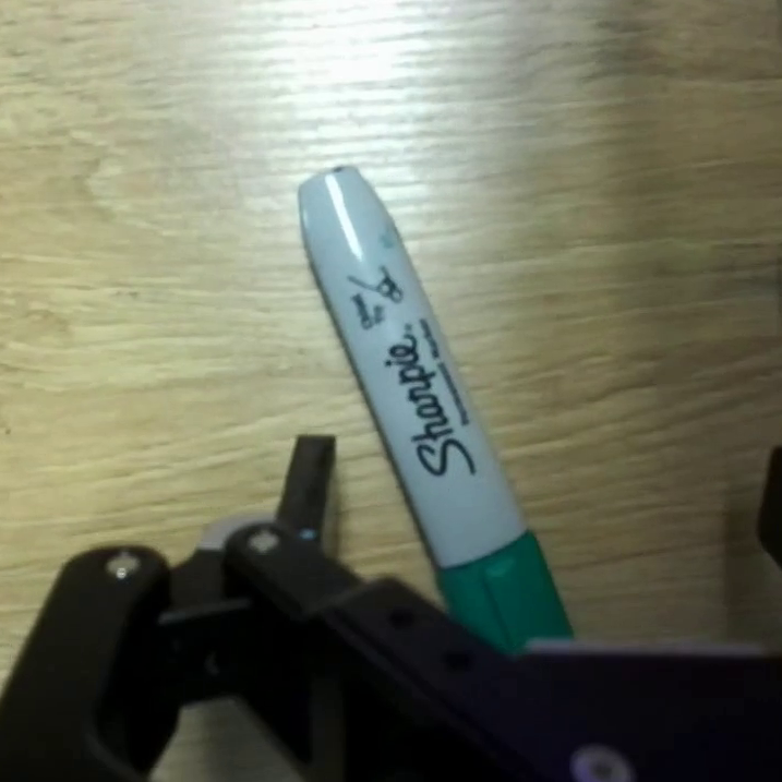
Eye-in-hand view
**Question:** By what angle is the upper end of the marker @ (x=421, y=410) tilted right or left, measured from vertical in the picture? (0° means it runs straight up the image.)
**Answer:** 22 deg left

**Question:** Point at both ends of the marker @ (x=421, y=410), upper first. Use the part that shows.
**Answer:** (x=324, y=171) and (x=521, y=655)

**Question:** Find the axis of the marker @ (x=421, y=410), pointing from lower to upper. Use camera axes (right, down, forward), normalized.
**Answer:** (-0.38, -0.93, 0.01)

